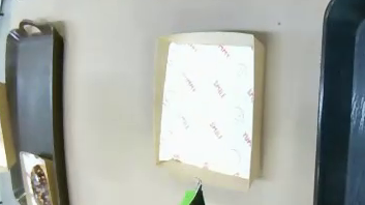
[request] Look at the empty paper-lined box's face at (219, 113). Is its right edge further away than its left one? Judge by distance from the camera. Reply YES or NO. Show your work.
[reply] Normal (right, down, forward): (-0.69, 0.07, -0.72)
Result: NO
